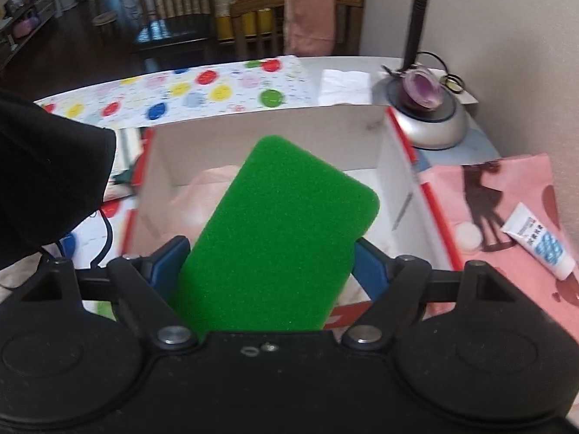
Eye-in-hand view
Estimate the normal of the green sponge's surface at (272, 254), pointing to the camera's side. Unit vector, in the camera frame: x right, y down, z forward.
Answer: [0.16, -0.16, -0.97]
